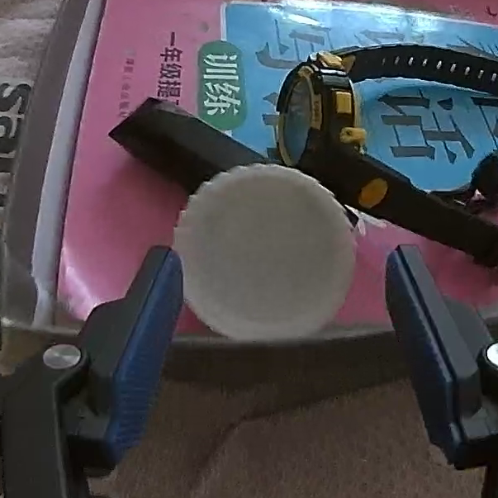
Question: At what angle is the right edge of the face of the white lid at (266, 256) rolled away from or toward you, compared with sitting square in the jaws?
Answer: 3 degrees away

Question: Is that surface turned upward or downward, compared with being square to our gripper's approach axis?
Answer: up

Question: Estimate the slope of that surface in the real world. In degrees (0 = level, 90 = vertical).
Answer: 27 degrees

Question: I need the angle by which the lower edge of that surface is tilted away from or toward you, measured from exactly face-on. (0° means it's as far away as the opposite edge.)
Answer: 3 degrees away

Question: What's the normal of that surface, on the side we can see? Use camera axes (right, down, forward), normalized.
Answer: (-0.01, 0.04, -1.00)

